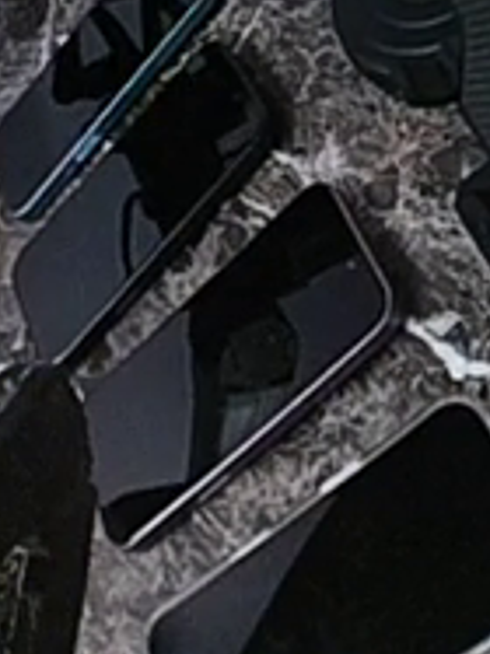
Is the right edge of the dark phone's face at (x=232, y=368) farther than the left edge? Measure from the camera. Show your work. Normal (right, down, forward): [-0.66, -0.28, -0.69]
Result: nope
